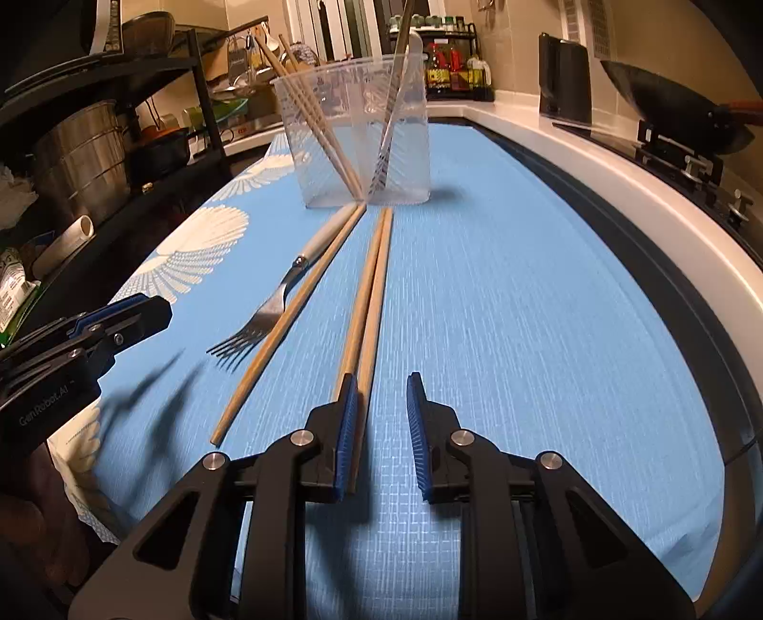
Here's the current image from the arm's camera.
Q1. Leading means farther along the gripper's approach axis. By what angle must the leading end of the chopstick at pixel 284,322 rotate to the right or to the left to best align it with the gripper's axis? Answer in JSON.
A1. {"turn": "left", "degrees": 17}

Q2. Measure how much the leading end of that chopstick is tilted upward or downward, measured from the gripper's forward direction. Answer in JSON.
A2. {"direction": "up", "degrees": 31}

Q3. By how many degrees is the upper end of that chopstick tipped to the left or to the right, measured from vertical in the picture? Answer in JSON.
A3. {"direction": "right", "degrees": 32}

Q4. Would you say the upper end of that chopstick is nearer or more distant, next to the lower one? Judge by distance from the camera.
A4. More distant.

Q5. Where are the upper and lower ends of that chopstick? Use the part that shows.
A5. 366,204 and 214,445

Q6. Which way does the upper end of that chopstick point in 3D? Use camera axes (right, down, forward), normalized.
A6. x=0.26, y=-0.68, z=0.68

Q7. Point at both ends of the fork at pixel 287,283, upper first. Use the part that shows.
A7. 353,202 and 228,369

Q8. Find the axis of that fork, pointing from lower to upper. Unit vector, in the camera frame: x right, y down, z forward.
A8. x=0.34, y=-0.73, z=0.59

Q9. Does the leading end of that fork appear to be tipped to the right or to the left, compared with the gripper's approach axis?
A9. Right.

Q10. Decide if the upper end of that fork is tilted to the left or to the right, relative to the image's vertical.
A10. Right.

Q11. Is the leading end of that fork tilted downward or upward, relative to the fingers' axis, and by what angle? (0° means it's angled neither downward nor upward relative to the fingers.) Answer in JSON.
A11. {"direction": "up", "degrees": 37}

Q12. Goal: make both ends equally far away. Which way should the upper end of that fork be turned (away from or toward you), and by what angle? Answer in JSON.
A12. {"turn": "toward", "degrees": 36}

